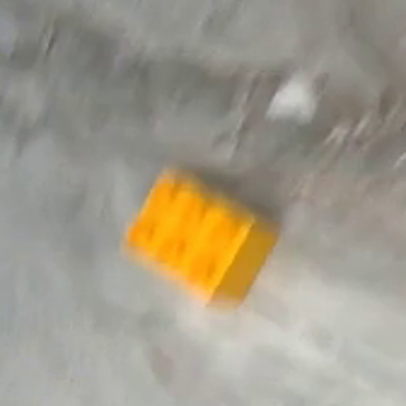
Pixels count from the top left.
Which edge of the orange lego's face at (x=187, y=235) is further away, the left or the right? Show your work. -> Normal (right, down, forward): (-0.56, -0.24, -0.80)
Result: The left edge.
